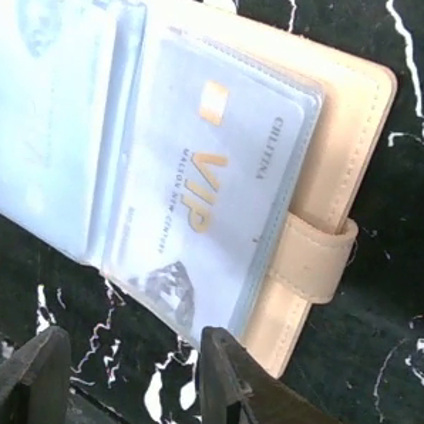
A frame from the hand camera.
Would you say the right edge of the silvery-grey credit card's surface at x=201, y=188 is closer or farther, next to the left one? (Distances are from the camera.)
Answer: Closer
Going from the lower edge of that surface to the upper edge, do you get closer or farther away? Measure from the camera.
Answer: Closer
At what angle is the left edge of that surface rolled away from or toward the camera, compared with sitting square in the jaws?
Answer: 44 degrees away from the camera
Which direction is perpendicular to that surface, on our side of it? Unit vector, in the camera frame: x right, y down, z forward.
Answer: [-0.63, 0.26, -0.73]
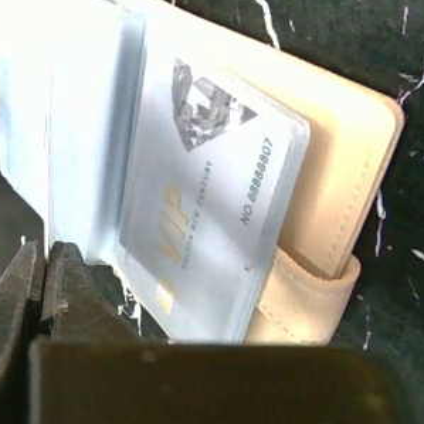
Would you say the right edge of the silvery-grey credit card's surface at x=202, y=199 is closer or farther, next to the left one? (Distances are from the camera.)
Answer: Closer
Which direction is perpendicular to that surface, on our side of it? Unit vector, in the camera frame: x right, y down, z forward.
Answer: [-0.75, 0.28, -0.60]
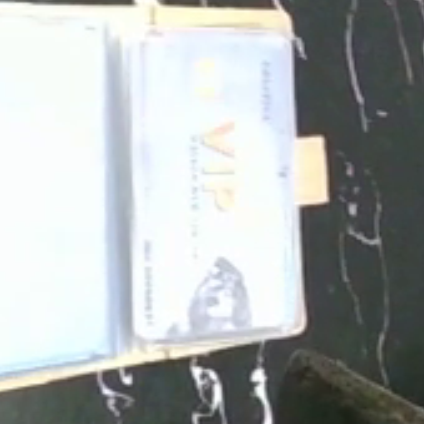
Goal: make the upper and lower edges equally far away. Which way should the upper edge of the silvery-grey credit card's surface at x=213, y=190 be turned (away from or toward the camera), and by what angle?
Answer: 0 degrees
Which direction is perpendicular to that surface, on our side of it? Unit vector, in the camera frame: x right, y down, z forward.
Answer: [0.60, 0.02, -0.80]
